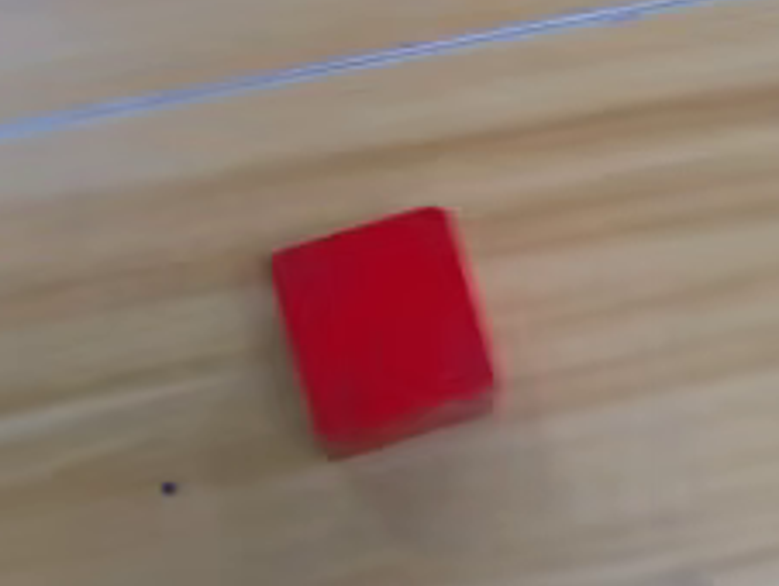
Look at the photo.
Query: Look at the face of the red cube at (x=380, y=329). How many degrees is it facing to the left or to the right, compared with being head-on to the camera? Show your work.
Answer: Normal (right, down, forward): x=-0.02, y=-0.24, z=-0.97
Result: Left by 2°.
